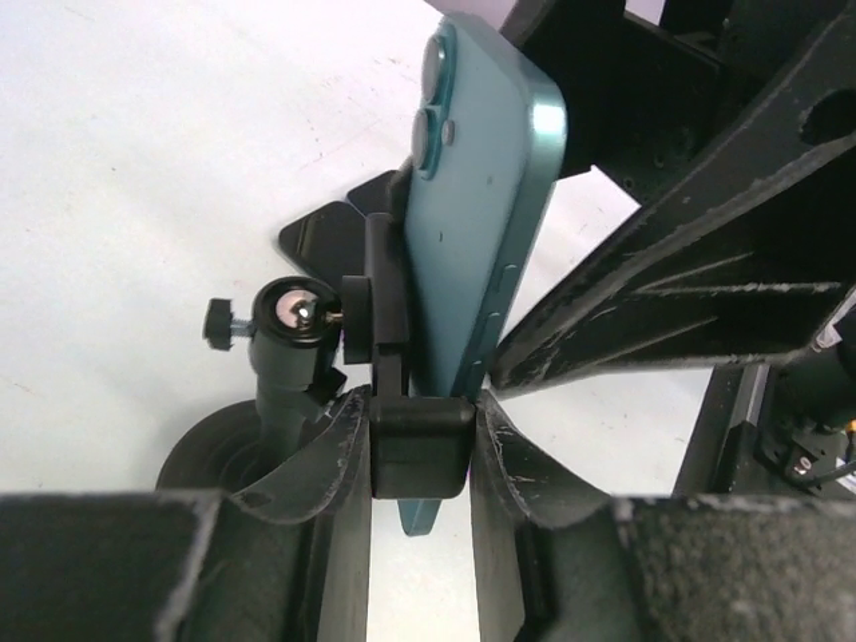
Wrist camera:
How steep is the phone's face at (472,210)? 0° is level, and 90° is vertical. 85°
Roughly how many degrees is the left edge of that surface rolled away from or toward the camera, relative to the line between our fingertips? 71° away
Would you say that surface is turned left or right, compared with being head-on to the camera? Left
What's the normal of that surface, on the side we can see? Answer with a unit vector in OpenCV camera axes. x=-0.95, y=0.03, z=-0.31
